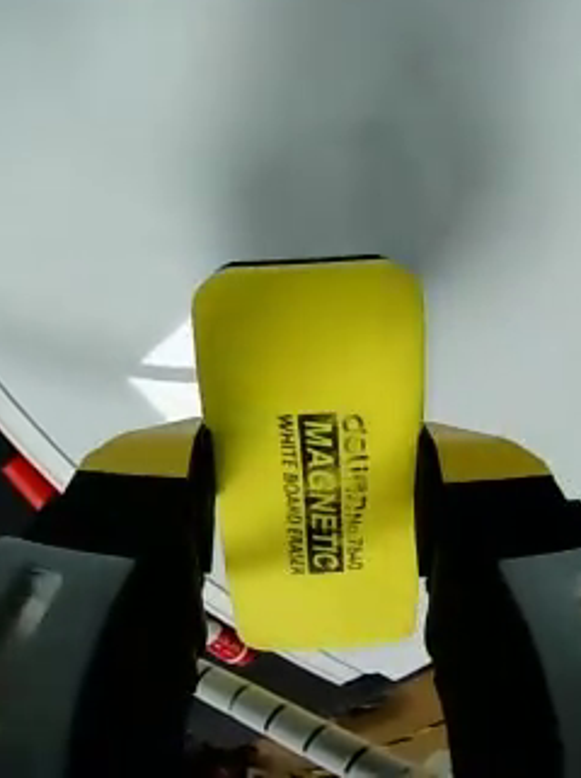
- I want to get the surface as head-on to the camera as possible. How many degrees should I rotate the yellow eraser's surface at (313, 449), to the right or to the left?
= turn it to the right by 1°
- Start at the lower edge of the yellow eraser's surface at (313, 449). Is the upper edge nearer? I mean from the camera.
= yep
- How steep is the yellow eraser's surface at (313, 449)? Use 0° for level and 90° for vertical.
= 7°
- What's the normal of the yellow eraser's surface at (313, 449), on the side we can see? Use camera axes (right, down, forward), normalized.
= [-0.06, 0.29, -0.96]
